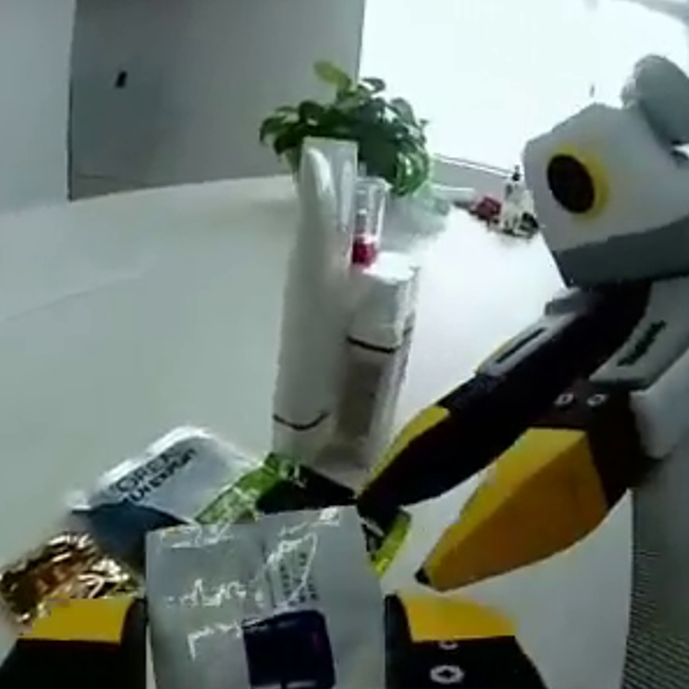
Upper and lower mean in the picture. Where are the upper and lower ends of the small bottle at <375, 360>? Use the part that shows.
<393, 252> and <354, 468>
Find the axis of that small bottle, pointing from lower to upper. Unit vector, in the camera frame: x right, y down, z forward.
x=0.14, y=-0.92, z=-0.37
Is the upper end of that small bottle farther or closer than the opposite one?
closer
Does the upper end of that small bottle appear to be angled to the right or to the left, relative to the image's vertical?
right
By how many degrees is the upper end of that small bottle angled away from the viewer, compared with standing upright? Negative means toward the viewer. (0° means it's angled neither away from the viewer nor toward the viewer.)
3
